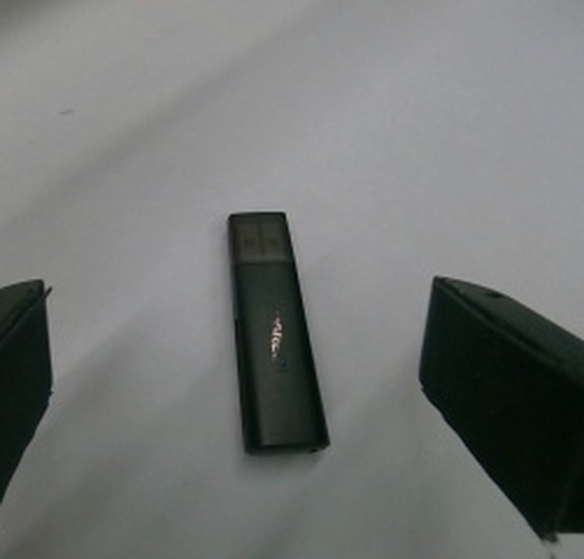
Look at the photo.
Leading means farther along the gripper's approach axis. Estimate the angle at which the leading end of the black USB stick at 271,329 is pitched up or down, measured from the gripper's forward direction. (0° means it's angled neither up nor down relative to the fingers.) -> up by 45°
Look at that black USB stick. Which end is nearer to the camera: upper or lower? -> lower
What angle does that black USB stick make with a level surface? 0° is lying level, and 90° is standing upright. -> 1°
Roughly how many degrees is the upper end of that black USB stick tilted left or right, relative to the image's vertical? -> left by 8°
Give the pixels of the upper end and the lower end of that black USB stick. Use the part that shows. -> 255,211 and 287,453
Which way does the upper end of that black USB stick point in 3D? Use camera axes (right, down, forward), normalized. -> (-0.14, -0.89, 0.43)
